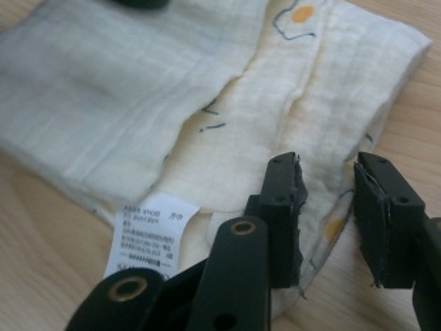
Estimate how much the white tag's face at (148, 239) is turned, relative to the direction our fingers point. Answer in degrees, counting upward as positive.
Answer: 32
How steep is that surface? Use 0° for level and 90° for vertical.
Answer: 14 degrees.
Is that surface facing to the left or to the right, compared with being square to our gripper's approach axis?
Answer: Left.
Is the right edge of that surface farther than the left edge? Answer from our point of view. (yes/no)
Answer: No.
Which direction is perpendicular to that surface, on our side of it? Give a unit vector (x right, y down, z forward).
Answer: [-0.37, -0.22, -0.90]
